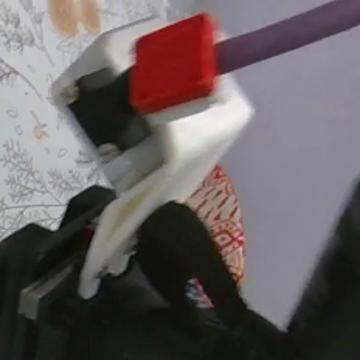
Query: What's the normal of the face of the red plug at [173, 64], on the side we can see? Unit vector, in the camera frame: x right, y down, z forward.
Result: x=-0.35, y=-0.27, z=-0.90
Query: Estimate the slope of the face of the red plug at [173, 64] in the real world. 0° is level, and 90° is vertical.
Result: 87°.
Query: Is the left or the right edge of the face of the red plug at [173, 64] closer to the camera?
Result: The right edge.
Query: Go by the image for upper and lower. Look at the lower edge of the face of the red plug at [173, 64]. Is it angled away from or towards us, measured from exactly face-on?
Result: Towards us.
